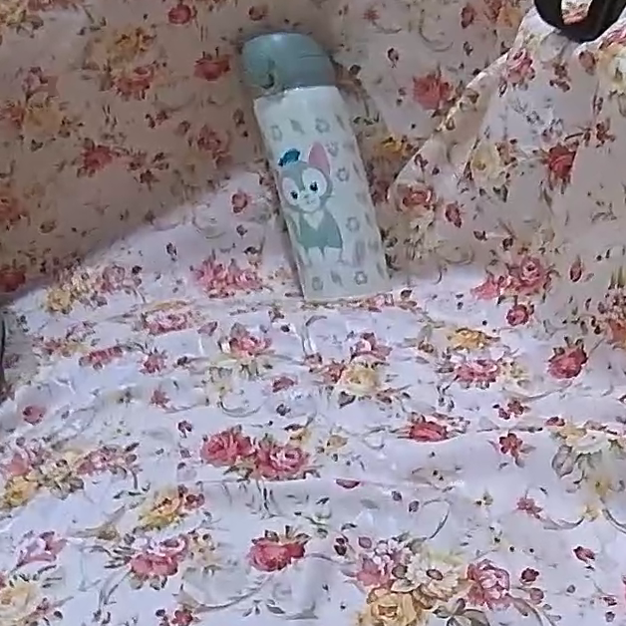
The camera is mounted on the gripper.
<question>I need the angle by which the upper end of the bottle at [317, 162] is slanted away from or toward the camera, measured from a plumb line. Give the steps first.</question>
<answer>Ends: upper [277, 28]; lower [346, 300]
Axis, lower to upper (right, down, forward): [-0.14, -0.98, -0.15]
Up: [-0.13, -0.87, -0.47]
Result: 20 deg away from the camera</answer>
